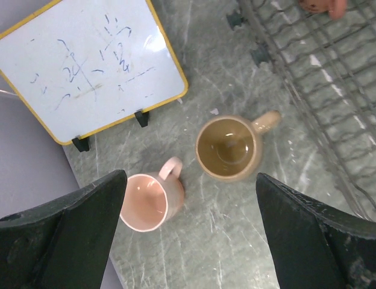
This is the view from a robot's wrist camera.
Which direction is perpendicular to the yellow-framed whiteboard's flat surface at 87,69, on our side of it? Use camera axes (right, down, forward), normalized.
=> x=-0.08, y=0.50, z=-0.86
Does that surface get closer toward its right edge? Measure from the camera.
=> Yep
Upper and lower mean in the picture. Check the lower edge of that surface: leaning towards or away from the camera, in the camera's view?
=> Away
